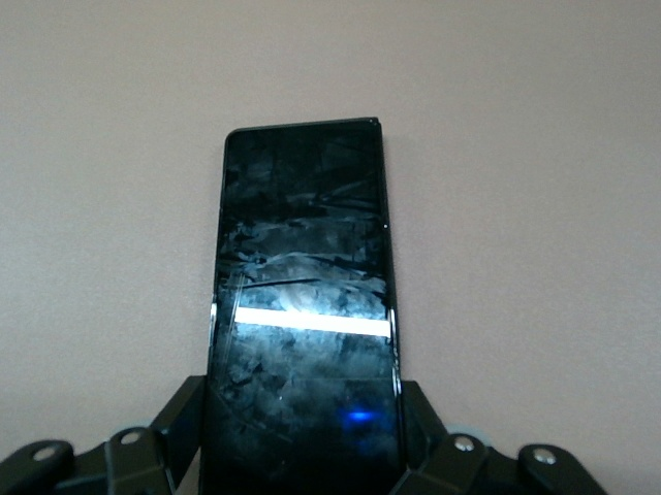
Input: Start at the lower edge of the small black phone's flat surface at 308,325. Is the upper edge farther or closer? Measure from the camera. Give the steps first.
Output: Normal (right, down, forward): x=-0.10, y=-0.33, z=-0.94
Result: farther
